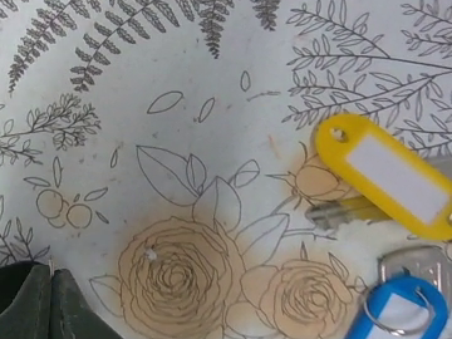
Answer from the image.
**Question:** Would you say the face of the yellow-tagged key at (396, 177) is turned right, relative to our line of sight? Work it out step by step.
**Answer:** Normal (right, down, forward): [0.29, -0.40, -0.87]
Result: Yep

